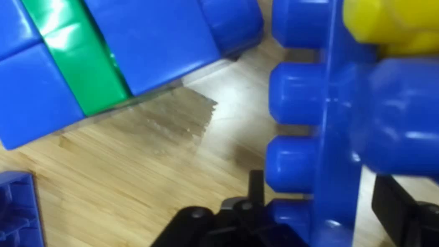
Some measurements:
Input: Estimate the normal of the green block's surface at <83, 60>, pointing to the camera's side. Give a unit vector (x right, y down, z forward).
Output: x=-0.09, y=0.15, z=-0.98
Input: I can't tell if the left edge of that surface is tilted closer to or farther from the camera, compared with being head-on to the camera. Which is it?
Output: Farther
